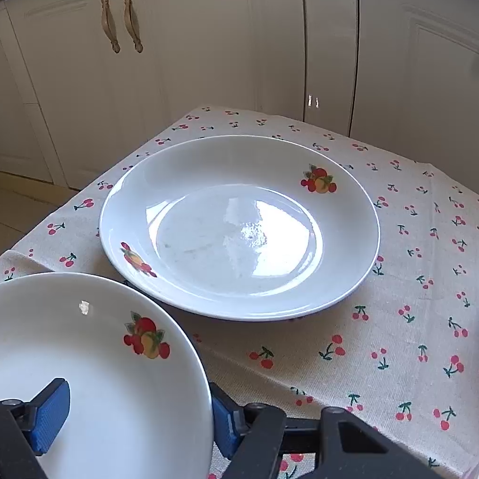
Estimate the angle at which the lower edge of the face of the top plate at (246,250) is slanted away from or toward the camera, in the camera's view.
toward by 45 deg
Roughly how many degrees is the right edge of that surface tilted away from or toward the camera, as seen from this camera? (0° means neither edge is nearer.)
away by 3 deg
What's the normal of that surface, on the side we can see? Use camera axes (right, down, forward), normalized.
x=0.02, y=-0.73, z=-0.69
